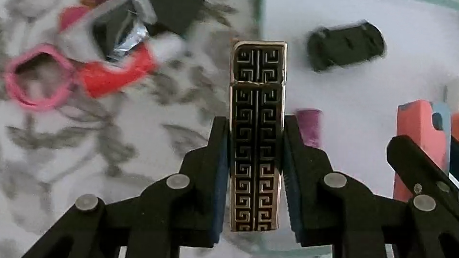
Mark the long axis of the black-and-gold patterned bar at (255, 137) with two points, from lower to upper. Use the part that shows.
(256, 232) and (254, 41)
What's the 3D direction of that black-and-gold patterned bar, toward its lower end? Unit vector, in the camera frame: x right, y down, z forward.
(0.02, 0.97, 0.25)
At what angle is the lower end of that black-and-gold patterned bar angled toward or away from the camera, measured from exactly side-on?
Away from the camera by 18 degrees
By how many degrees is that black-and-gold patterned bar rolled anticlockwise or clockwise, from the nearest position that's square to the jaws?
Anticlockwise by 1 degree
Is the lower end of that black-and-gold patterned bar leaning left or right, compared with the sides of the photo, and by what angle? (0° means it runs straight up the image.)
Right by 1 degree
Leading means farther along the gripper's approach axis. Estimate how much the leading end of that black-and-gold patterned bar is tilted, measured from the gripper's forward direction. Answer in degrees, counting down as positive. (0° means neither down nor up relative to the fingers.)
-74
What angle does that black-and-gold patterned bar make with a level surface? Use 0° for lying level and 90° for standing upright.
23 degrees
